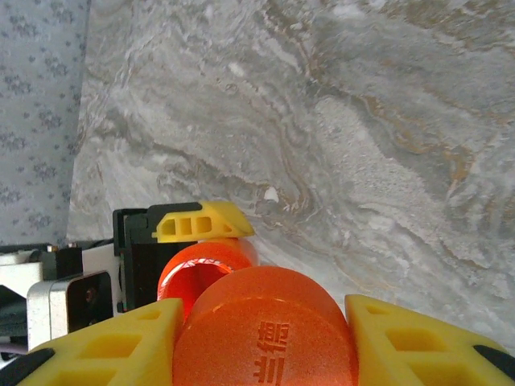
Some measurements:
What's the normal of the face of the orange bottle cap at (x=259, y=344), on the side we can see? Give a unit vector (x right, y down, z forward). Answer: x=-0.06, y=0.15, z=-0.99
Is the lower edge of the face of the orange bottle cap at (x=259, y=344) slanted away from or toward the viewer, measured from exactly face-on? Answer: Away.
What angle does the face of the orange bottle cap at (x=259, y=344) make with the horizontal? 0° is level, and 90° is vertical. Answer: 33 degrees.
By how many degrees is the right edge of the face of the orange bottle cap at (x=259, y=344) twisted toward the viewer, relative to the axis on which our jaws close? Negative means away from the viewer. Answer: 3
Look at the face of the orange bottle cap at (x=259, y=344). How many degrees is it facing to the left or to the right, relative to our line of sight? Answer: Left by 4 degrees.
